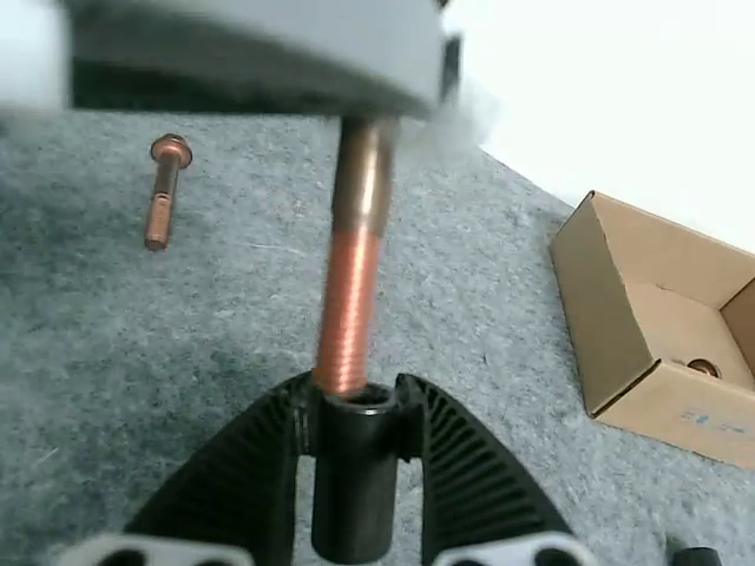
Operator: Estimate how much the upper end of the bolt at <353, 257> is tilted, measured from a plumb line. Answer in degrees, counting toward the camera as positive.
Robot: -20
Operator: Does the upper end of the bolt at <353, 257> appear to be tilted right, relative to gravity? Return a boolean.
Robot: False
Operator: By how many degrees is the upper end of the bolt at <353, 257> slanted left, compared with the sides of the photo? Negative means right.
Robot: -6
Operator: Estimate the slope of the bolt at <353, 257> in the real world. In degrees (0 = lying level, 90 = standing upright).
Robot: 64 deg
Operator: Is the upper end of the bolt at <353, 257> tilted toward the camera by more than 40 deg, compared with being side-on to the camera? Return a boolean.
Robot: False
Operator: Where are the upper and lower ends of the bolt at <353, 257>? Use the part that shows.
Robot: <369, 115> and <338, 396>
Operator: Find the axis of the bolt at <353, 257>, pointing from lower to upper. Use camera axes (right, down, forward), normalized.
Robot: [0.12, -0.93, -0.35]
